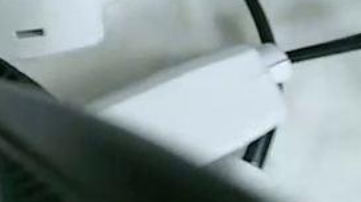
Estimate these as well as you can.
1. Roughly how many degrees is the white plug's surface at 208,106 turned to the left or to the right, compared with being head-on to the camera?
To the right by 19°
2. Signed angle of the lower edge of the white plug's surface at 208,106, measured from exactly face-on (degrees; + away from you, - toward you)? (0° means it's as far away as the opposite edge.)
-2
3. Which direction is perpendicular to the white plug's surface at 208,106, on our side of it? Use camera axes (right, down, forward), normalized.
[0.29, -0.04, -0.96]
